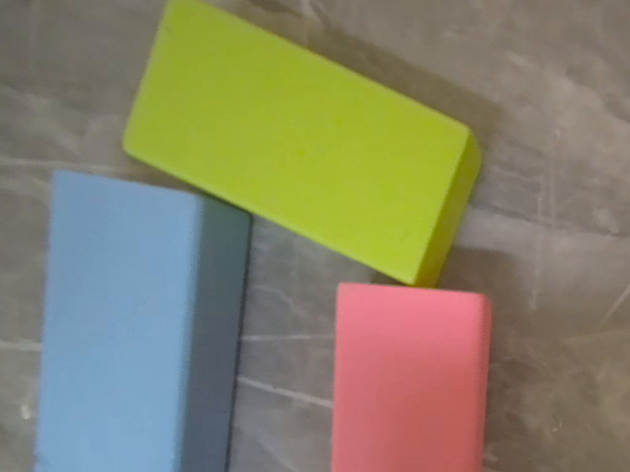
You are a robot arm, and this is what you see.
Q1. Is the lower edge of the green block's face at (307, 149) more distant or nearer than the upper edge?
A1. Nearer

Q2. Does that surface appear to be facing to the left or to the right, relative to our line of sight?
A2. To the left

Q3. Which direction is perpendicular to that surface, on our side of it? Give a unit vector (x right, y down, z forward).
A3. x=-0.48, y=-0.17, z=-0.86

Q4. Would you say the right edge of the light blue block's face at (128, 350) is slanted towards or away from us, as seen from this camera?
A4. Towards us

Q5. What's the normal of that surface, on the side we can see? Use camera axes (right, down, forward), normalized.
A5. x=-0.45, y=-0.19, z=-0.87

